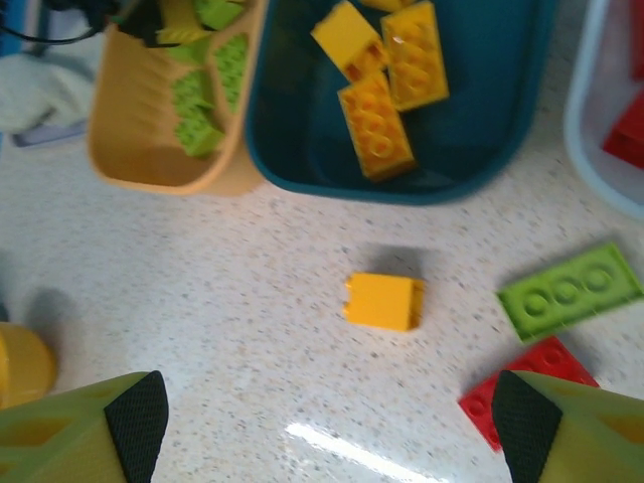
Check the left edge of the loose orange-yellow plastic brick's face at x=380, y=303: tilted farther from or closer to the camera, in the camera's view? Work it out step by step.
Normal (right, down, forward): [-0.45, -0.10, -0.89]
Result: farther
